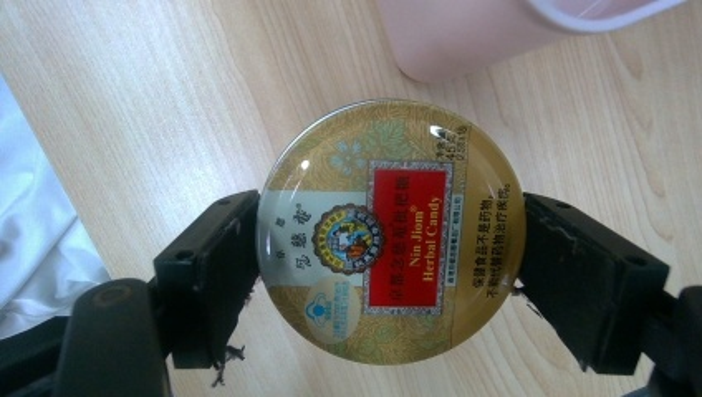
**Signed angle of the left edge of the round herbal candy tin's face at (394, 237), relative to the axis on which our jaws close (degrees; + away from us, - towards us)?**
-2

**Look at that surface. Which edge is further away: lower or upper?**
The lower edge

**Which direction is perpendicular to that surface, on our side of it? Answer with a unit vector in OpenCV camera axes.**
x=0.05, y=0.19, z=-0.98

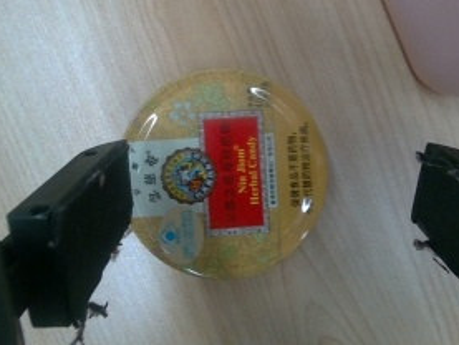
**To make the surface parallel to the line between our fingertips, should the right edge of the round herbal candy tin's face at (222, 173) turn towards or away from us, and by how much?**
Turn it towards us by 3 degrees

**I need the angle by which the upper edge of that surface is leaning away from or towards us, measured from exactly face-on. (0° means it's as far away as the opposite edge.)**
Towards us by 4 degrees

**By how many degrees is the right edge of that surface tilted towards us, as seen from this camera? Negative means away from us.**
-1

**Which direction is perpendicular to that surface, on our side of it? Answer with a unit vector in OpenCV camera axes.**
x=0.04, y=0.07, z=-1.00

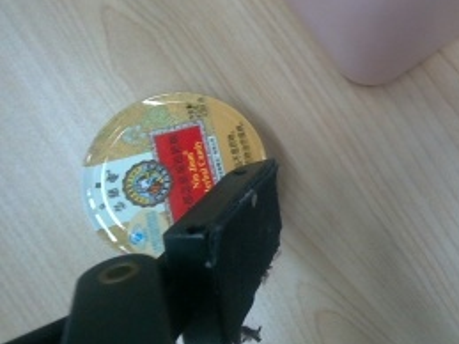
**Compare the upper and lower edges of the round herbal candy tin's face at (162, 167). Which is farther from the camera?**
The upper edge

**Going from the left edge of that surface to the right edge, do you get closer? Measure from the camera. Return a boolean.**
True

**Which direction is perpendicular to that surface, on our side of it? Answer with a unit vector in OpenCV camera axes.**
x=-0.21, y=-0.18, z=-0.96

